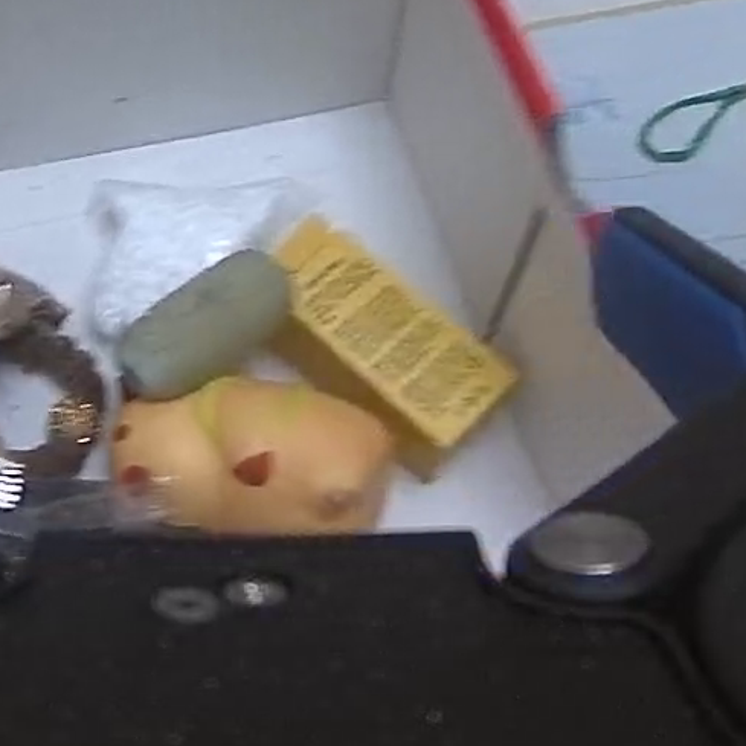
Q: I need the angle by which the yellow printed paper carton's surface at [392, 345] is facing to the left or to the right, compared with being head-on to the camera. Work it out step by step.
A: Normal (right, down, forward): x=0.11, y=-0.40, z=-0.91
Result: right by 8°
